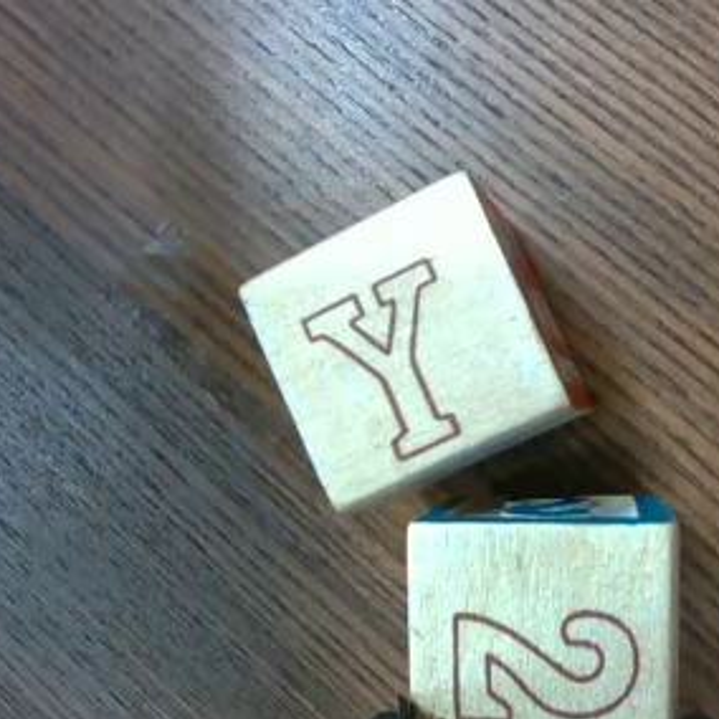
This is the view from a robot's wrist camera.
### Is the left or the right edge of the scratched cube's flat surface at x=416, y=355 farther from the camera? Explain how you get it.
Normal (right, down, forward): [-0.35, -0.06, -0.93]
Result: Left.

